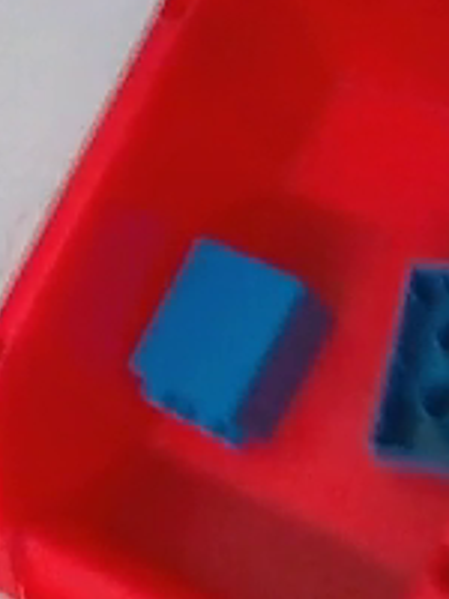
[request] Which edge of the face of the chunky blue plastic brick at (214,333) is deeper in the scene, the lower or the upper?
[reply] Upper.
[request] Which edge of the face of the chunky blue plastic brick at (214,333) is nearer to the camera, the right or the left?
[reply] Right.
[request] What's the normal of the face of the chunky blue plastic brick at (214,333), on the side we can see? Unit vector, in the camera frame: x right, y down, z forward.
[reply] x=-0.31, y=-0.33, z=-0.89
